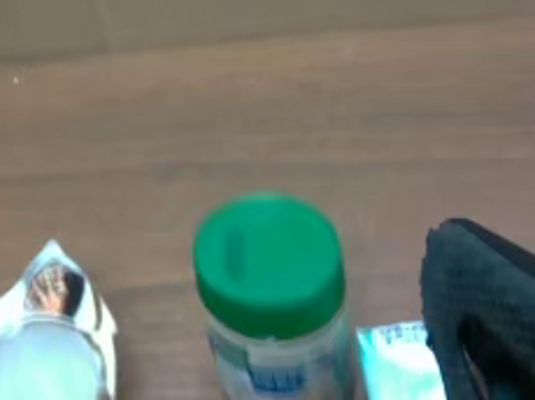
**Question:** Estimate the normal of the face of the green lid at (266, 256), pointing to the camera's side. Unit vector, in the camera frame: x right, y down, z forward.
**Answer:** (-0.09, -0.71, -0.70)

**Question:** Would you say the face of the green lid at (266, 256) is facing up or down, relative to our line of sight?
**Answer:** up

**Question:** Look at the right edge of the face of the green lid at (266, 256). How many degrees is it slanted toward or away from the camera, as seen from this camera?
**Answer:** toward the camera by 6 degrees

